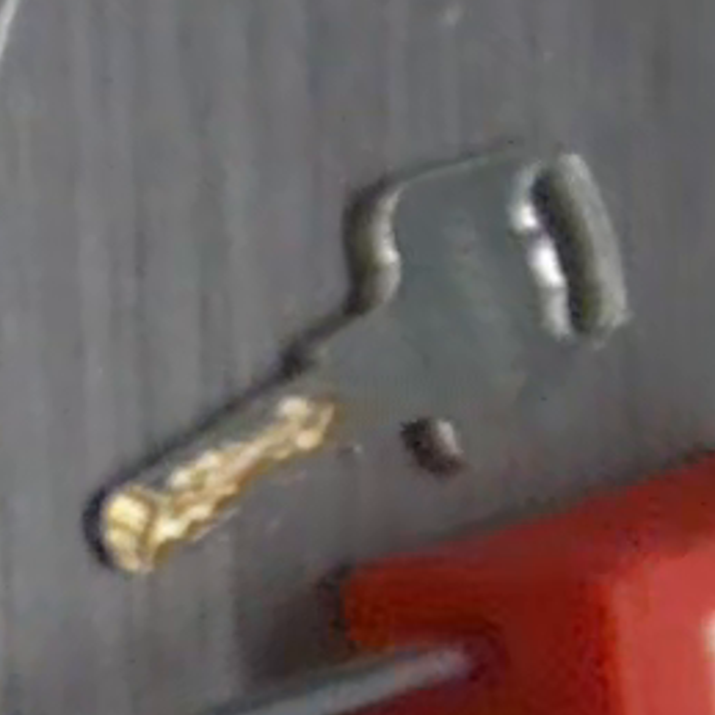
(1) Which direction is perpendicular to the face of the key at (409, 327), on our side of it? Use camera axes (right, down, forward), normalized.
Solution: [0.80, -0.03, -0.59]
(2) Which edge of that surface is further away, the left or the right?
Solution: The right edge.
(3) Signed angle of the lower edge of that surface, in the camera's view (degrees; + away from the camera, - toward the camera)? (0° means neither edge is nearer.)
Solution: -4
